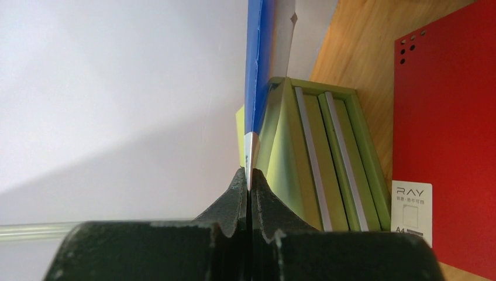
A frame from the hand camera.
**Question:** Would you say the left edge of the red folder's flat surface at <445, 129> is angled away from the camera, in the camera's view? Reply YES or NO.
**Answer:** YES

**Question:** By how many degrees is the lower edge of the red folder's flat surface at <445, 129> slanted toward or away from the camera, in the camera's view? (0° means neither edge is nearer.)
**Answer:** toward by 8°

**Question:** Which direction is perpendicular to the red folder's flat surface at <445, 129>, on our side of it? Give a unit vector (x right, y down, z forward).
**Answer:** x=-0.93, y=-0.09, z=-0.36

